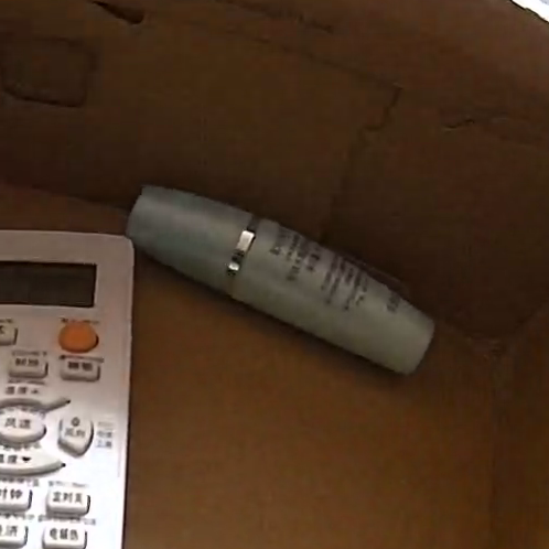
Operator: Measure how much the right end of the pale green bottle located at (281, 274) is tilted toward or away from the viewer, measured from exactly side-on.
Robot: toward the viewer by 2 degrees
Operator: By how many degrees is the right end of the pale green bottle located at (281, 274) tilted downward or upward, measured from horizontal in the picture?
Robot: downward by 26 degrees
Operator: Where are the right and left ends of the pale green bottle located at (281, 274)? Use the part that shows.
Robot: (425, 355) and (130, 210)
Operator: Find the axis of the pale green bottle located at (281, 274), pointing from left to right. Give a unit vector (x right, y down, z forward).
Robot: [0.90, 0.43, -0.04]
